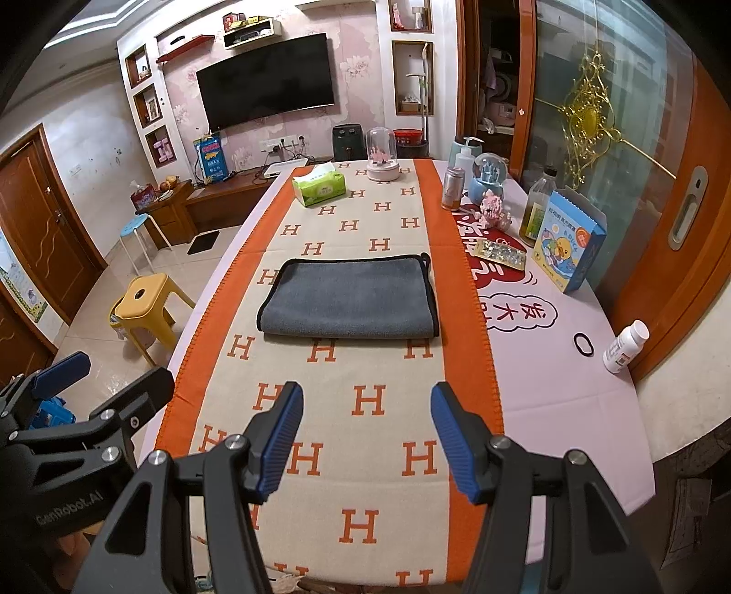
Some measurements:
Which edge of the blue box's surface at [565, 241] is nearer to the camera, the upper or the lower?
the upper edge
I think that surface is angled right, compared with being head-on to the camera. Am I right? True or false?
false
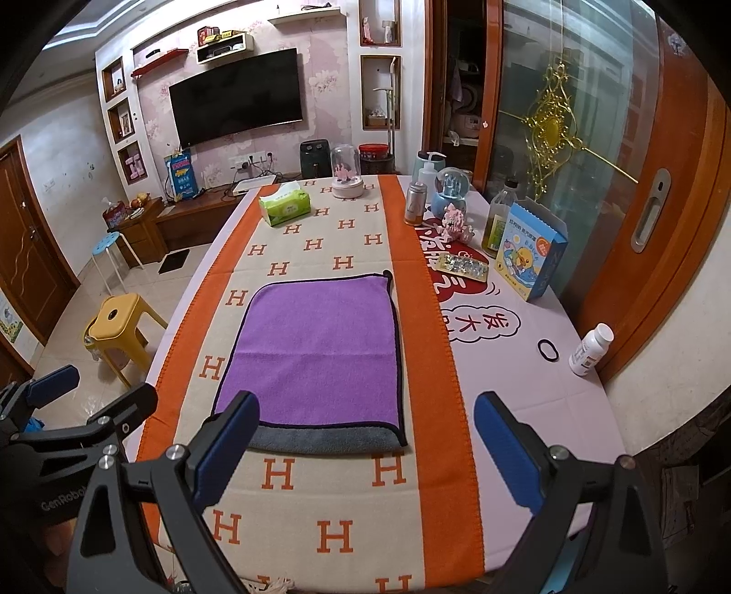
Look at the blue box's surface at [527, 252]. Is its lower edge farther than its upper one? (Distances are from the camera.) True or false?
true
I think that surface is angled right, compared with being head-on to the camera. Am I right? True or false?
false
